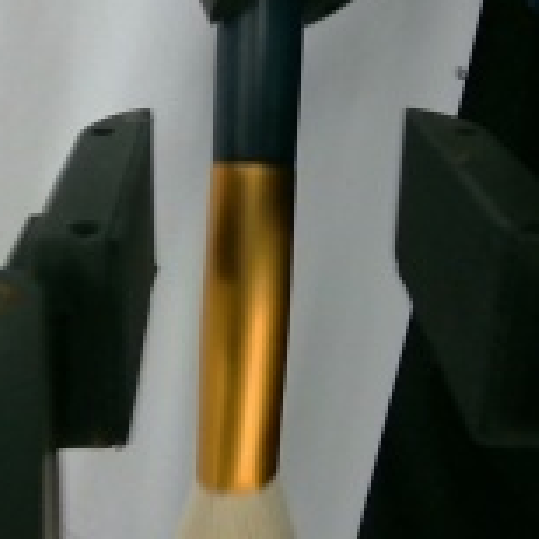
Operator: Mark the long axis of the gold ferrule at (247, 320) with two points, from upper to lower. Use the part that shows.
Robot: (255, 165) and (237, 492)
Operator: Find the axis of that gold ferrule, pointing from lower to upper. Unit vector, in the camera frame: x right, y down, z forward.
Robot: (0.06, -0.98, -0.19)
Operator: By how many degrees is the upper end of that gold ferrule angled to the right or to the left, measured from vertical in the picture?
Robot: Right by 3°.
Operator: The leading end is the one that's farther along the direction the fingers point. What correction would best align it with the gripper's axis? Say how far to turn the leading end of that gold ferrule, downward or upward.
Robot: Turn it down by 72°.
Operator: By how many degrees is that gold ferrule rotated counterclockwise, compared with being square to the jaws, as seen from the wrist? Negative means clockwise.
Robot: -3
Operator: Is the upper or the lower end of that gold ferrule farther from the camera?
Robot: Lower.
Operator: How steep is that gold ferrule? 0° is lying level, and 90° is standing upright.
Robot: 4°.
